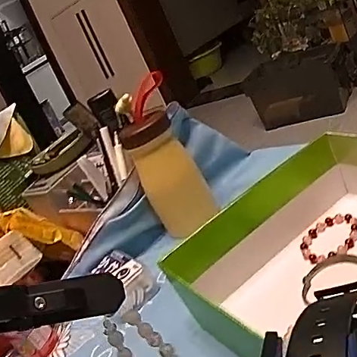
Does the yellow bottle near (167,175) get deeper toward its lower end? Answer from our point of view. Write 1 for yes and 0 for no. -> 1
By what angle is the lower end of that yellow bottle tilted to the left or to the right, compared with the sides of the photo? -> 27 degrees to the right
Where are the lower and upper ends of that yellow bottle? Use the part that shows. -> (196,230) and (139,119)
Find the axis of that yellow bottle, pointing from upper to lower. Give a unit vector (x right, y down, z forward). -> x=0.44, y=0.85, z=0.30
